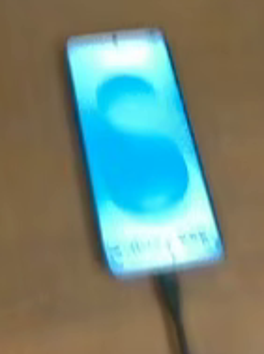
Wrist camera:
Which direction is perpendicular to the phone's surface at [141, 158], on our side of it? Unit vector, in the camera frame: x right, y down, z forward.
x=0.17, y=-0.30, z=-0.94
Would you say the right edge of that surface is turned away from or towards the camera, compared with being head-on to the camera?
away
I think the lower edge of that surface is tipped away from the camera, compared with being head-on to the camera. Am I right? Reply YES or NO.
NO
